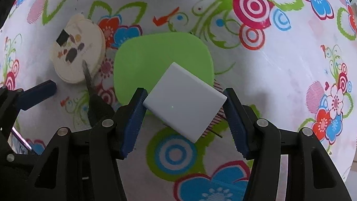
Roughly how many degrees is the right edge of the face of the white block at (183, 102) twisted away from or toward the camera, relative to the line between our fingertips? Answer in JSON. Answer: {"direction": "toward", "degrees": 3}
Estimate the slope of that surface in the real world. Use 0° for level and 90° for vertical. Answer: 3 degrees.
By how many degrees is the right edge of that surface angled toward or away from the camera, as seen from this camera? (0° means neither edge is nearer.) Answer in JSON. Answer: {"direction": "toward", "degrees": 3}
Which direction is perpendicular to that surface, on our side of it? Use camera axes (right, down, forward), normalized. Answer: (-0.09, -0.04, -1.00)
